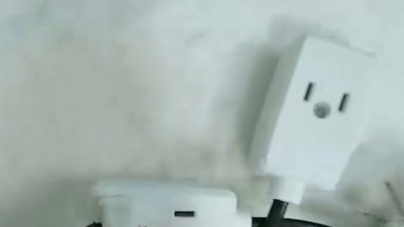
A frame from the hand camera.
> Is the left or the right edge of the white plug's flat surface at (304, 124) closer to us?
left
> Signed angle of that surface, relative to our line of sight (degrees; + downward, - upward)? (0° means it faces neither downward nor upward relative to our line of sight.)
-8
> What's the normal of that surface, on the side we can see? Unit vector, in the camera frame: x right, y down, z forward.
[0.17, -0.17, -0.97]
